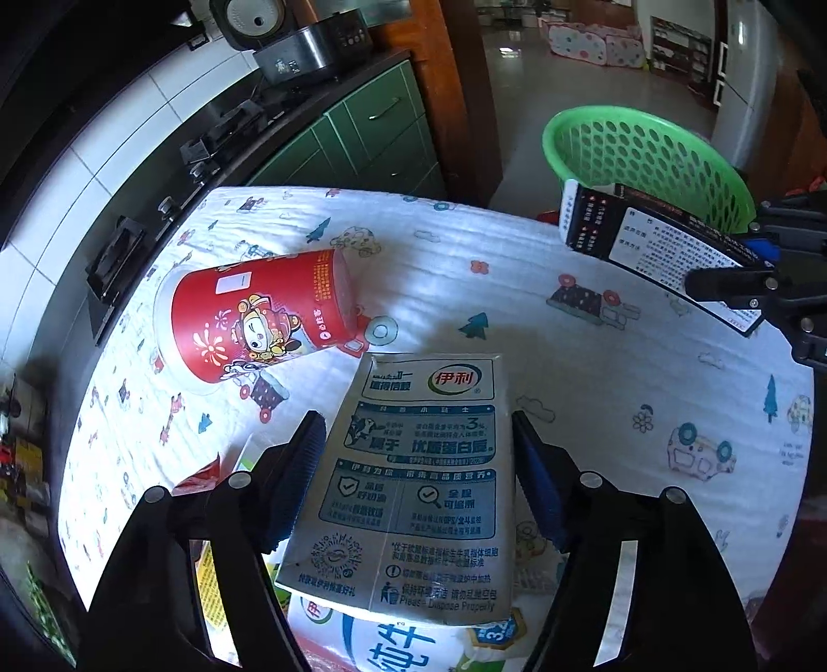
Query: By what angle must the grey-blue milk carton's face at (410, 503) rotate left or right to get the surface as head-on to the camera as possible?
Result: Turn it right by 8°.
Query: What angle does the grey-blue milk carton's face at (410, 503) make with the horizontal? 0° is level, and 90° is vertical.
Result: 27°.
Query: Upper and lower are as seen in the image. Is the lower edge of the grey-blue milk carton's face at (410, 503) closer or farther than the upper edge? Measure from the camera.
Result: Closer.
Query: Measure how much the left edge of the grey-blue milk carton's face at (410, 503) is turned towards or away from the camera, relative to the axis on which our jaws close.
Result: Away by 8°.
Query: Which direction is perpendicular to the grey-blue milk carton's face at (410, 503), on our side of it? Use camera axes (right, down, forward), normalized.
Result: [-0.12, -0.80, -0.58]
